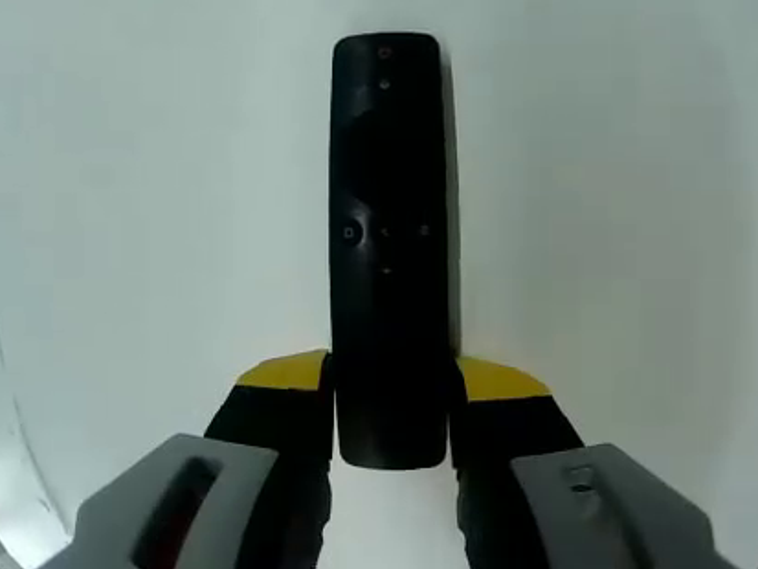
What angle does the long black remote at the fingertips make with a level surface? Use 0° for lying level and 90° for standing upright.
4 degrees.

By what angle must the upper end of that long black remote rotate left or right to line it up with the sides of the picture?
Turn it right by 1 degree.

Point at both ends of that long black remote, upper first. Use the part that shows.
(387, 33) and (394, 469)

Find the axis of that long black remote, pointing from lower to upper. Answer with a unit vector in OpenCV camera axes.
x=-0.01, y=-1.00, z=-0.09

